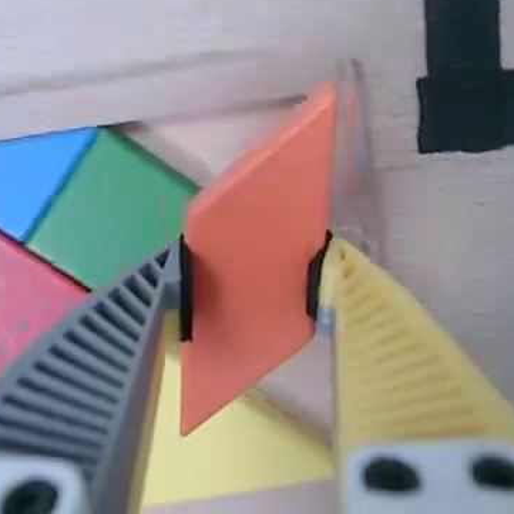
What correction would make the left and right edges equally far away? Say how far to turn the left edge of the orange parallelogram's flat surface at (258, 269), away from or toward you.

turn it away from me by 5 deg

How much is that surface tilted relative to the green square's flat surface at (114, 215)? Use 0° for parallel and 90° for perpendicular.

10 deg

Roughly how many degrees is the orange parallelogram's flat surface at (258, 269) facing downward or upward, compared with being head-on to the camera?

down by 31 deg

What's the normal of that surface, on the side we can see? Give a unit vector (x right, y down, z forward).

[0.07, 0.50, -0.86]

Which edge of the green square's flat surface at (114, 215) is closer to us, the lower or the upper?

upper

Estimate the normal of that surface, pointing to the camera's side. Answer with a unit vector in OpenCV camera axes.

[0.07, 0.35, -0.94]

